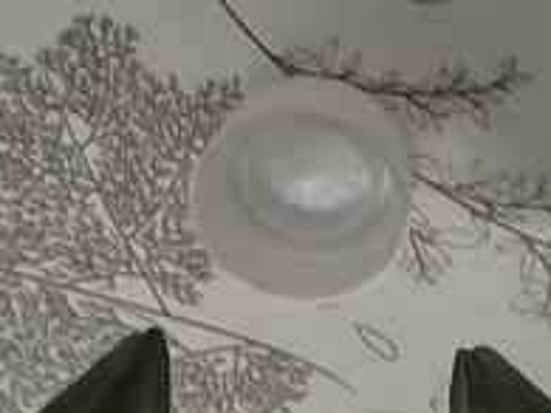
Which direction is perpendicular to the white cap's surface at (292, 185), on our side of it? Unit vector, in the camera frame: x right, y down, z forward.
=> (-0.09, 0.34, -0.94)
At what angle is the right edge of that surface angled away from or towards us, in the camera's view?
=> Towards us by 5°
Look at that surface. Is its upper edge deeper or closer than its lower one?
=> Closer
